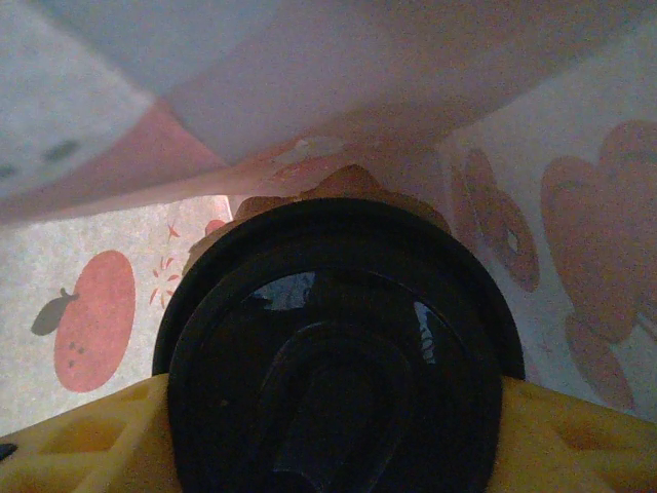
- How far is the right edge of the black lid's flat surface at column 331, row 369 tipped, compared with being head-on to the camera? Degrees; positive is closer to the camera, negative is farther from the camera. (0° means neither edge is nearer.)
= 3
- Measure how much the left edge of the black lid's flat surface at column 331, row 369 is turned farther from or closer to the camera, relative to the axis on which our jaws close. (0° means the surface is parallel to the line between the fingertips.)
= 2° farther from the camera
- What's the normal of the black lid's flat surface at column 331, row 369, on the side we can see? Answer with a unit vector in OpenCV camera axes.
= [-0.05, 0.01, -1.00]
